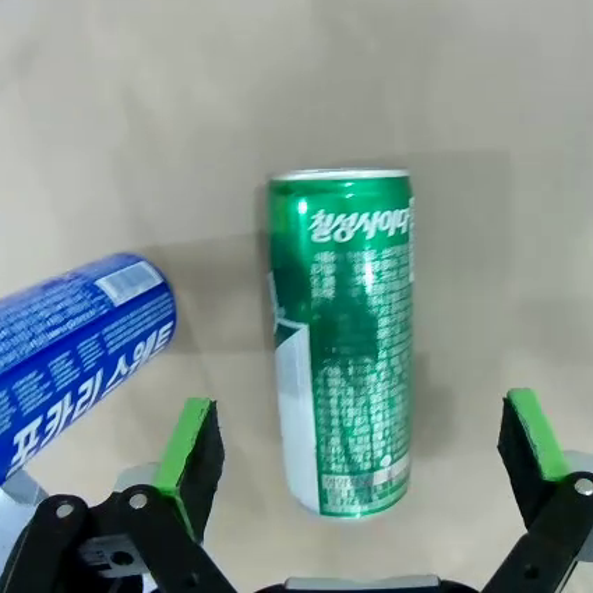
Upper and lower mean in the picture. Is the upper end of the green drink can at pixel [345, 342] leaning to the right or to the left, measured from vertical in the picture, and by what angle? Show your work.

Ends: upper [347, 168]; lower [343, 516]
Result: 1° right

